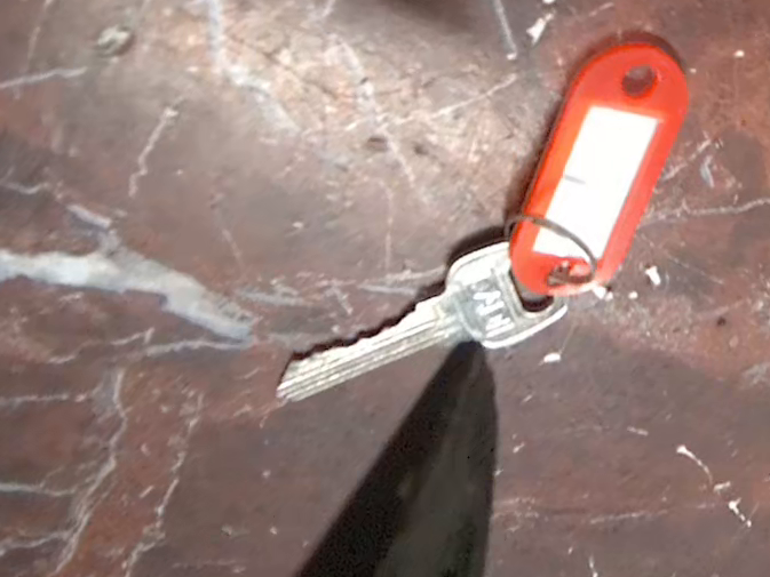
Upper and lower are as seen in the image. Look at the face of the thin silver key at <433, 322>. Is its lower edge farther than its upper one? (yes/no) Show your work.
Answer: Normal (right, down, forward): x=0.04, y=0.72, z=-0.69
Result: Yes.
